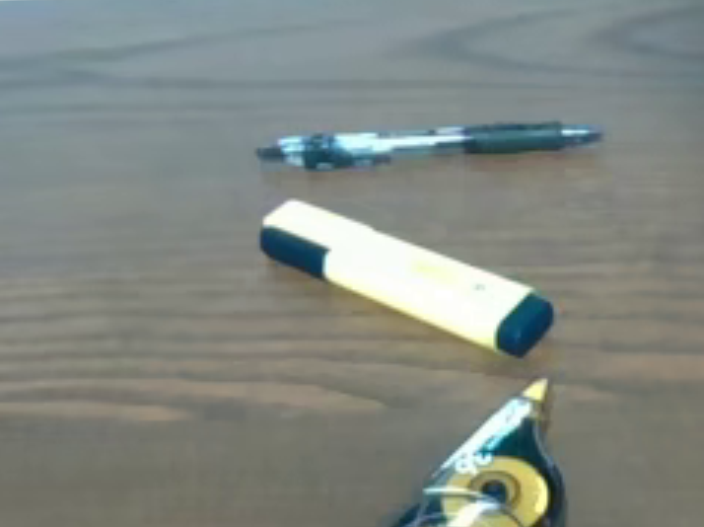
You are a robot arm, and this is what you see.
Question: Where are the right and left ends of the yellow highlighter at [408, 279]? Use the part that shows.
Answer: [545, 336] and [265, 219]

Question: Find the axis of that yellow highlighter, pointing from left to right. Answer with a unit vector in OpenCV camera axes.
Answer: x=0.73, y=0.30, z=-0.62

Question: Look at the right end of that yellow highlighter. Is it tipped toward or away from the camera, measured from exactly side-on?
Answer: toward

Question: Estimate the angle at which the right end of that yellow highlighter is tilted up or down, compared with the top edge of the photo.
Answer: 23 degrees down

